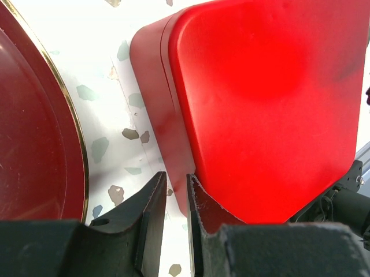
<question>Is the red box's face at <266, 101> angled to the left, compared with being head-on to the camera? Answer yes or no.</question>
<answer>No.</answer>
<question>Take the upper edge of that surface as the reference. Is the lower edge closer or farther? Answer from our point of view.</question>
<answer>Farther.</answer>
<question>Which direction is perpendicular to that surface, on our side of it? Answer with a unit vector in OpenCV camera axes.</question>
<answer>x=0.47, y=0.23, z=-0.85</answer>
